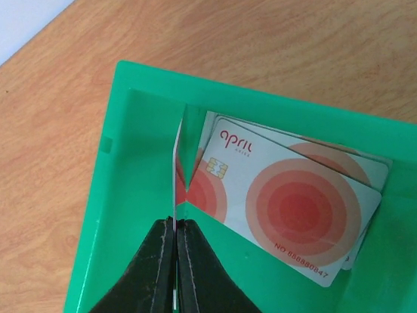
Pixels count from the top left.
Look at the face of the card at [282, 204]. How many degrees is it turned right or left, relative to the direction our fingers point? 30 degrees left.
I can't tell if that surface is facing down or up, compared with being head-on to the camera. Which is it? Down.
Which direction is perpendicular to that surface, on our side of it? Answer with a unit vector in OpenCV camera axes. (-0.36, 0.10, -0.93)
